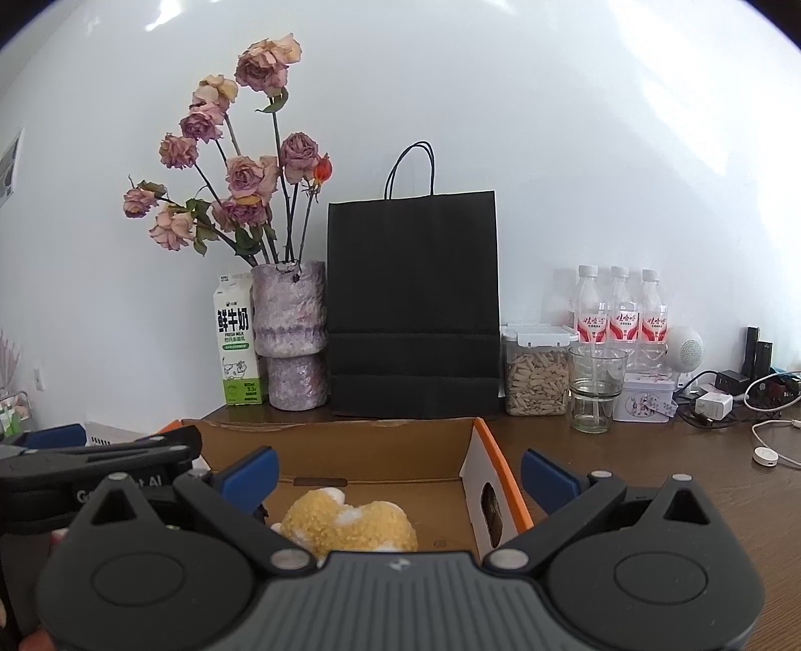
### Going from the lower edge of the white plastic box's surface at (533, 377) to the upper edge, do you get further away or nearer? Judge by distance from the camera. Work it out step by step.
Normal (right, down, forward): (-0.18, 0.18, -0.97)
Result: Nearer.

